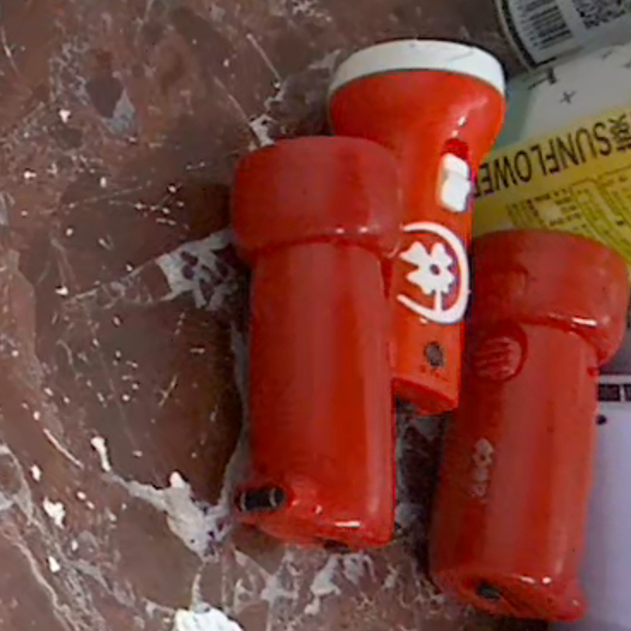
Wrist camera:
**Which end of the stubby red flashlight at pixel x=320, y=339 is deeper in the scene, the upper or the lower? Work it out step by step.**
Ends: upper x=323, y=136; lower x=317, y=545
Axis, lower to upper (right, down, forward): x=0.03, y=-0.94, z=0.33
Result: the upper end

